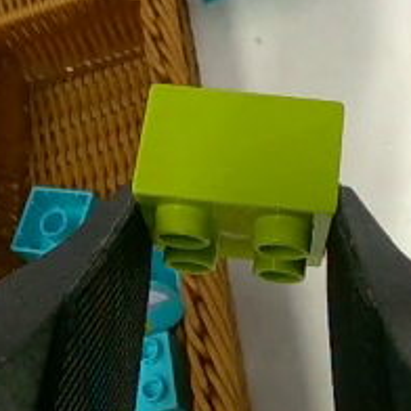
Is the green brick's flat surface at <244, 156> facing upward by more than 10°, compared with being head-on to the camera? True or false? true
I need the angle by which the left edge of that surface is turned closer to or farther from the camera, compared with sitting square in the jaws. closer by 4°
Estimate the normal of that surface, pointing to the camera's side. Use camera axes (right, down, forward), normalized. x=-0.01, y=-0.30, z=-0.96
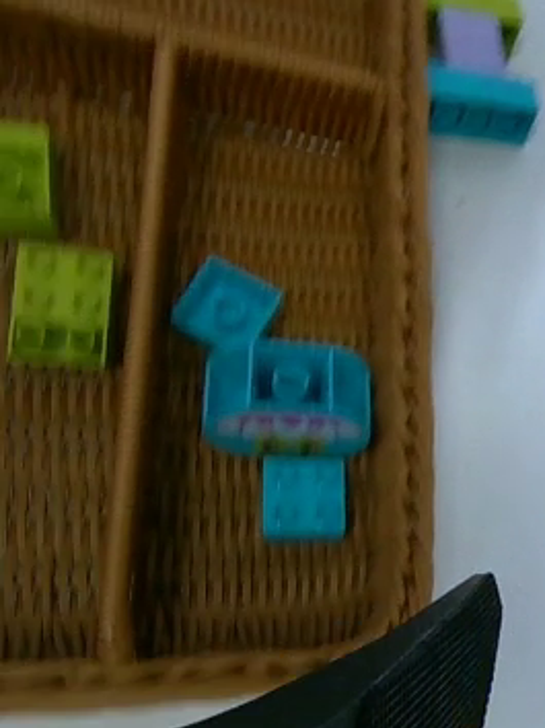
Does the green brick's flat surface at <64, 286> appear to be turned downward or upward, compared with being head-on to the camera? up
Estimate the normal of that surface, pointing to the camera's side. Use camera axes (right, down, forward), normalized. x=0.01, y=-0.38, z=-0.92
